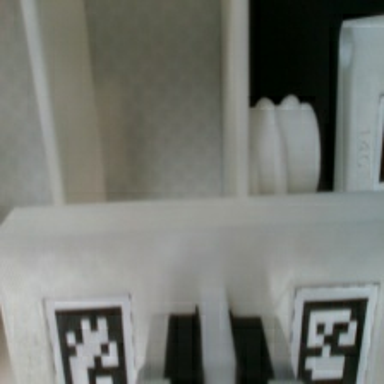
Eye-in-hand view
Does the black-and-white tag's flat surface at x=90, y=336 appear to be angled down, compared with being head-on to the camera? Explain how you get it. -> Normal (right, down, forward): [0.01, 0.36, -0.93]
Result: Yes.
